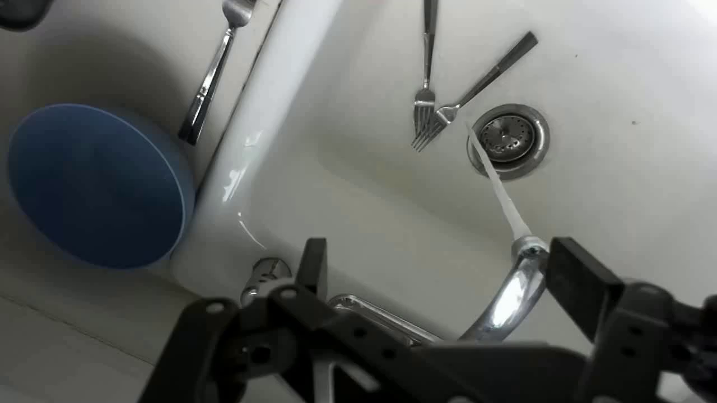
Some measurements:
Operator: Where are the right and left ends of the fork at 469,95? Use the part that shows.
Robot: 535,36 and 412,146
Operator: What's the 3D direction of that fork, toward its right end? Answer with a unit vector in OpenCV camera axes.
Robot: x=0.71, y=-0.63, z=-0.30
